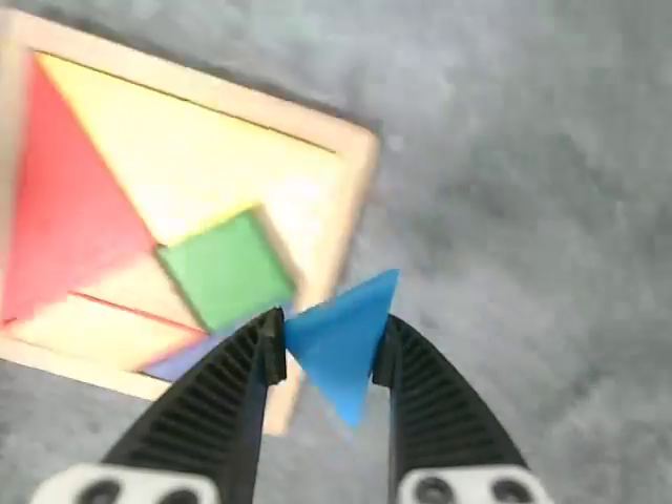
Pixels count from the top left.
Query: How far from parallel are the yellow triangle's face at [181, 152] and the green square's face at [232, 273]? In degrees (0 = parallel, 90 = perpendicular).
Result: 2 deg
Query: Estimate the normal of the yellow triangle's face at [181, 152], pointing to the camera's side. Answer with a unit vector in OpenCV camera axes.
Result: x=-0.03, y=0.25, z=-0.97
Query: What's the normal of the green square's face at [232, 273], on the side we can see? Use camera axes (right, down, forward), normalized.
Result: x=-0.02, y=0.23, z=-0.97
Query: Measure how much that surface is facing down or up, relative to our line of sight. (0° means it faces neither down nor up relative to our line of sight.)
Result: 16 deg down
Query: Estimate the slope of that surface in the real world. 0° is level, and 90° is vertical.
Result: 1 deg
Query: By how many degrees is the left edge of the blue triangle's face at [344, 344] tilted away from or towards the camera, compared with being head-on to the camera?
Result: 2 deg away from the camera
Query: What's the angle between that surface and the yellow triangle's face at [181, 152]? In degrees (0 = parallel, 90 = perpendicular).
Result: 6 deg
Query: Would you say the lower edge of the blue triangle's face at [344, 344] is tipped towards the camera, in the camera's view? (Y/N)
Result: N
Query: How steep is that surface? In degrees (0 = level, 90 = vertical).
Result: 6 deg
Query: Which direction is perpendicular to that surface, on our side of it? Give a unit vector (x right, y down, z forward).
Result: x=-0.05, y=0.15, z=-0.99
